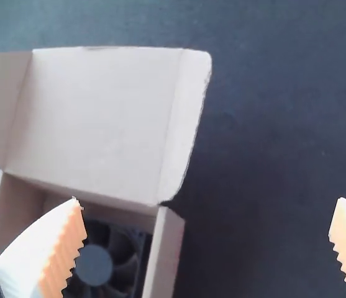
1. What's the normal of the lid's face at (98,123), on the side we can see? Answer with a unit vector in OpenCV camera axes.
[-0.22, -0.17, -0.96]
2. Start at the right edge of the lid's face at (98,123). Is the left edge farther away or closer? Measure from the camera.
farther away
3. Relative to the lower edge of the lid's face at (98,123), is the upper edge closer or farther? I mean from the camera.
farther
